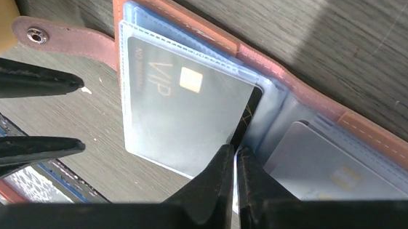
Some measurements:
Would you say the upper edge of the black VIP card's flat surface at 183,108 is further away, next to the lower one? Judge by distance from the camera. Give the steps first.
Normal (right, down, forward): (-0.38, 0.68, -0.62)
Result: no
